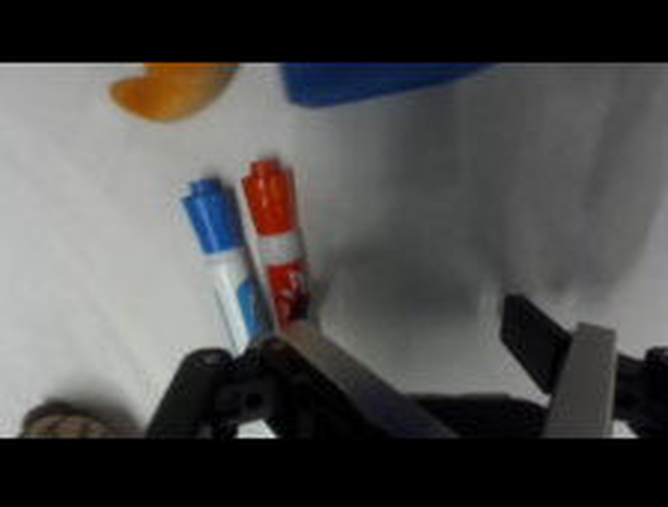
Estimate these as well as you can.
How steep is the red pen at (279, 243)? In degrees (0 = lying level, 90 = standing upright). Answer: 2°
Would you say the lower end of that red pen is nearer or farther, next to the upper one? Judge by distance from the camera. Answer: farther
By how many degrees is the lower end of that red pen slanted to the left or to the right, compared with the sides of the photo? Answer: 13° right
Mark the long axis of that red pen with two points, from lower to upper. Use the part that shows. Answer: (297, 323) and (261, 161)
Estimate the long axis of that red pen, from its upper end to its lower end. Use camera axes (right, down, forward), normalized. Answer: [0.18, 0.96, 0.23]
